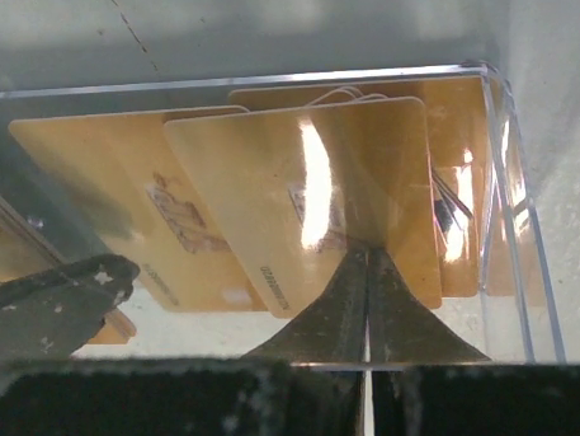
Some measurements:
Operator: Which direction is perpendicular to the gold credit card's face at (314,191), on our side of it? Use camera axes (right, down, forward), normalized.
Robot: (-0.17, 0.75, -0.64)
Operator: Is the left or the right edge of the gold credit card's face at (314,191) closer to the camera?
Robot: Right
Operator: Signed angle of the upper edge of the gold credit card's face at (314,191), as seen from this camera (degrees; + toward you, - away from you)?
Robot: 47
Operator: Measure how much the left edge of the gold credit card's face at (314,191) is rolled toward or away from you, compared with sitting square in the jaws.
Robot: 4 deg away
